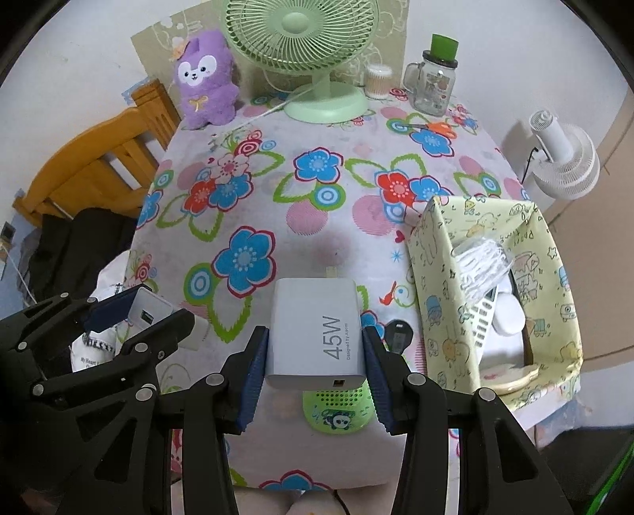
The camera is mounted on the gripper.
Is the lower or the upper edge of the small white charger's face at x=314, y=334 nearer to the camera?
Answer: The lower edge.
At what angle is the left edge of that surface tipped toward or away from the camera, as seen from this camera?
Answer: 0°.
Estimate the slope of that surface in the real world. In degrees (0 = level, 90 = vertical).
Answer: 13°.
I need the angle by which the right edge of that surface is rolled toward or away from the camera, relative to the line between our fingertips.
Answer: 0°.
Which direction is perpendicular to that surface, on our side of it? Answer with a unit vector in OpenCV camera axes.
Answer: [0.01, -0.61, -0.79]
